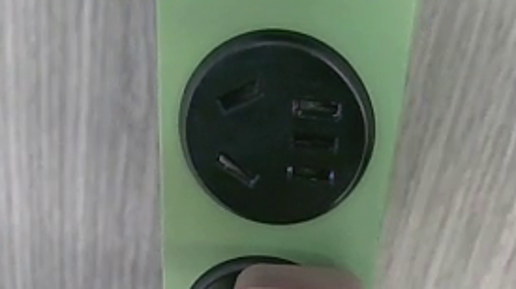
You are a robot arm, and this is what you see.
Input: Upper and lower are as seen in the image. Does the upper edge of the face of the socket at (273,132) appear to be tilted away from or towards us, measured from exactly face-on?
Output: towards
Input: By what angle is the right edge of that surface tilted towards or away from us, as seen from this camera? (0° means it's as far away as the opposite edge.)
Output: 7° towards
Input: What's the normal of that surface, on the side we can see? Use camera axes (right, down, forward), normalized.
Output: x=-0.13, y=0.33, z=-0.93
